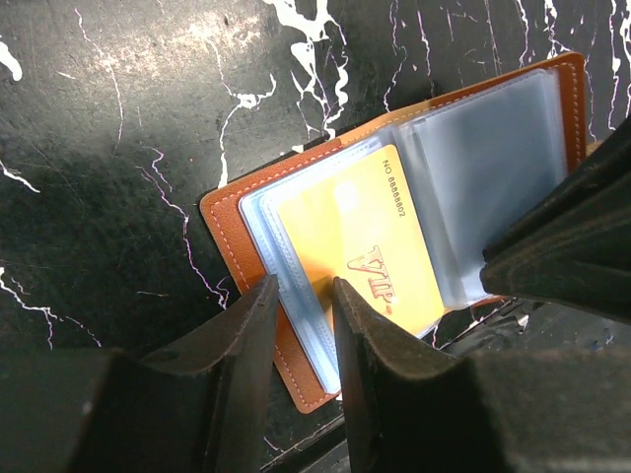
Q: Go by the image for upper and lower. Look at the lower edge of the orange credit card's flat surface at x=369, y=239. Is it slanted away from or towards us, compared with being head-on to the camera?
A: away
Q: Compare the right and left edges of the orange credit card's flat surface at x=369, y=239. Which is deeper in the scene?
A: right
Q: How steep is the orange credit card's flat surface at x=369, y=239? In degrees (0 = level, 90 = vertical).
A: 4°
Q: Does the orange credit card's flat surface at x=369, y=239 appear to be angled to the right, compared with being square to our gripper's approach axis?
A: yes
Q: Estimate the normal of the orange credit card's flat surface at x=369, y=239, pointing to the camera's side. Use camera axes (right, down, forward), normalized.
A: (0.39, 0.19, -0.90)
